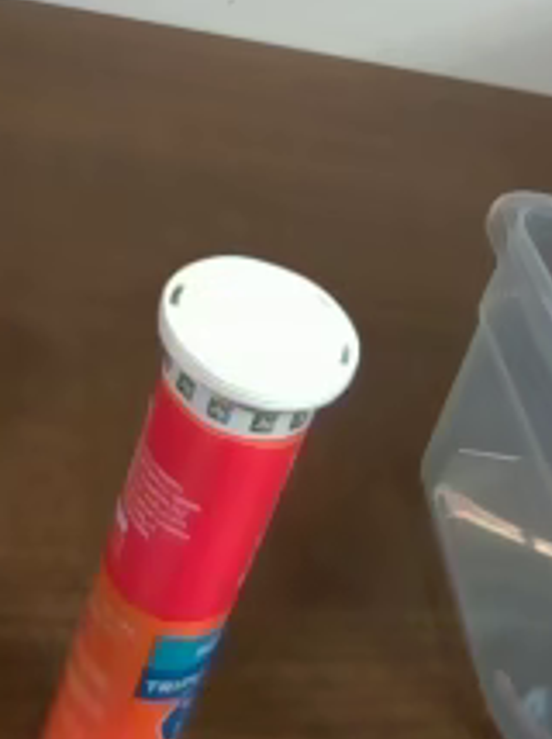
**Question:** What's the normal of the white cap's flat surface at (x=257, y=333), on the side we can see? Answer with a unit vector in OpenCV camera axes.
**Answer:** (0.21, -0.70, -0.68)

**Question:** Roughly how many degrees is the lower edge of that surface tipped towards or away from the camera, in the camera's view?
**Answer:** Towards by 47 degrees.

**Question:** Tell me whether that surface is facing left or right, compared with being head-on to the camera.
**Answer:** Right.

